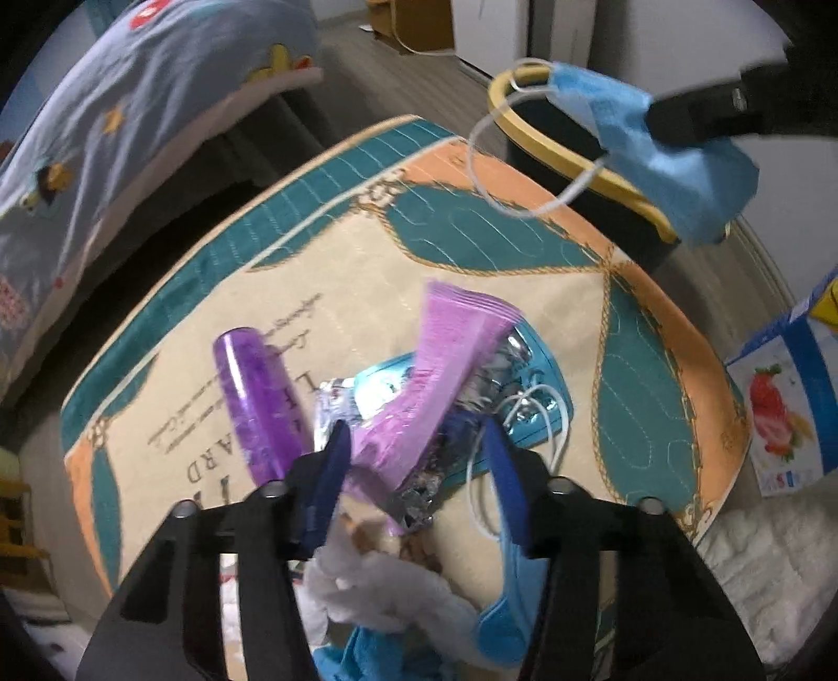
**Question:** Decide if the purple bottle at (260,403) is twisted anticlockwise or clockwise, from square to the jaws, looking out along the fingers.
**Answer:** Anticlockwise

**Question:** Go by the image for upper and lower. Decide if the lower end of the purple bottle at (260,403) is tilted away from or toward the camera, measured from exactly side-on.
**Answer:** Toward

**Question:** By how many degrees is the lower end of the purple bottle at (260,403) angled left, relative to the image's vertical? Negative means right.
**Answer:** -19

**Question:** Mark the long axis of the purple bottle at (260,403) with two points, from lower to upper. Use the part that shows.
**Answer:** (289,475) and (237,328)

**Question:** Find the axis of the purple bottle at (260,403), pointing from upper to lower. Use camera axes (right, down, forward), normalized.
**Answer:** (0.47, 0.82, -0.31)

